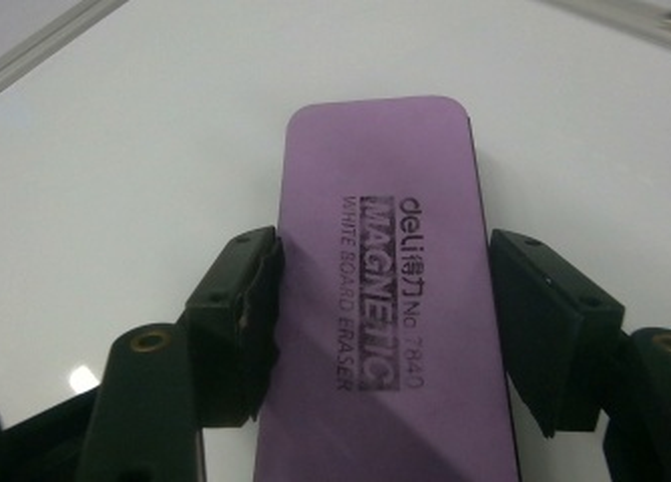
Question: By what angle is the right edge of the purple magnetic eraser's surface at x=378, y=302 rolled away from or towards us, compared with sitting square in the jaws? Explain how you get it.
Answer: Normal (right, down, forward): [-0.13, -0.40, -0.91]
Line between the fingertips: [1.00, 0.01, 0.00]
Result: 7 degrees towards

